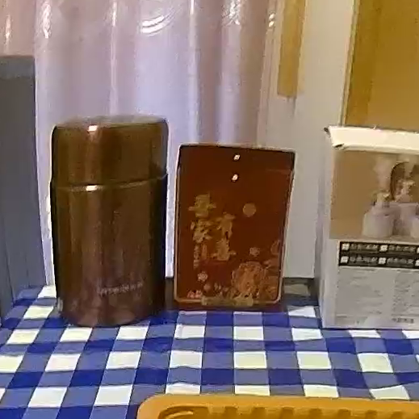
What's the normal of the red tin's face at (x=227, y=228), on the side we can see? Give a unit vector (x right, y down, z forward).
x=-0.02, y=0.24, z=-0.97

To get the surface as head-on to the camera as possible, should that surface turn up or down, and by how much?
turn it 16 deg up

